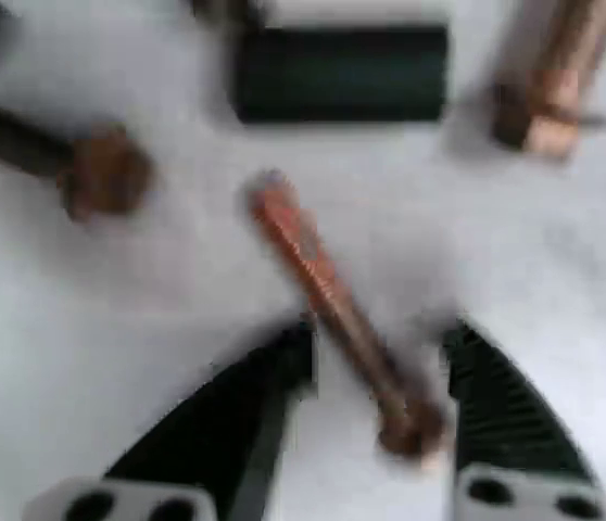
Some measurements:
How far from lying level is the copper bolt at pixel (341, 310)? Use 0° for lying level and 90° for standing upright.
0°
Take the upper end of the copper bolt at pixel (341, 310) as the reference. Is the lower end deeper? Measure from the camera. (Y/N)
Y
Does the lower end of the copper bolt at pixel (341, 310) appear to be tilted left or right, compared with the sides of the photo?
Right
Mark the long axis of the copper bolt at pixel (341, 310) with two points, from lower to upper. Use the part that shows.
(434, 450) and (254, 179)
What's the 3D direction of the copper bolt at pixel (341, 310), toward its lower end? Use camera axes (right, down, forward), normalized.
(0.52, 0.78, 0.33)
